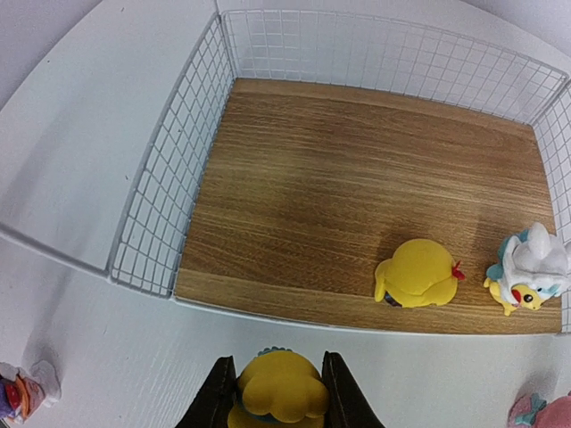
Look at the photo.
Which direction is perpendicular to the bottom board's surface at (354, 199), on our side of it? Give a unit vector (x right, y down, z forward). x=-0.05, y=-0.37, z=-0.93
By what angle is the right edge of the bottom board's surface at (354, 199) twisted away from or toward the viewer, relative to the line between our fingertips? toward the viewer by 4°
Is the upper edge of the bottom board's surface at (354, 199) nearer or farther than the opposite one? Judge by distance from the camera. farther
